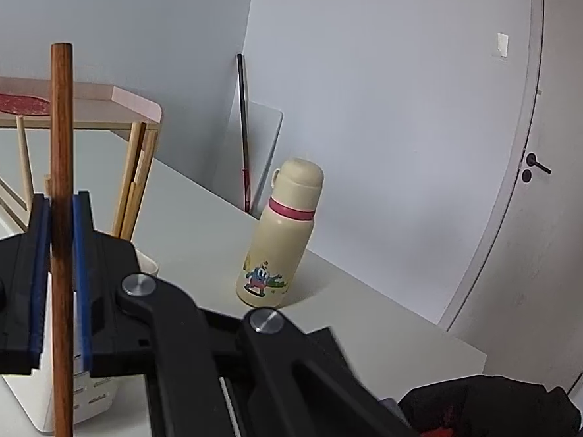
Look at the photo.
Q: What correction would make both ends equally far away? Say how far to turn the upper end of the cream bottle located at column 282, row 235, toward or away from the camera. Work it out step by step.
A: Ends: upper column 302, row 159; lower column 256, row 308
Axis, lower to upper (right, down, forward): x=0.26, y=-0.93, z=-0.26
Result: turn it 18 degrees away from the camera
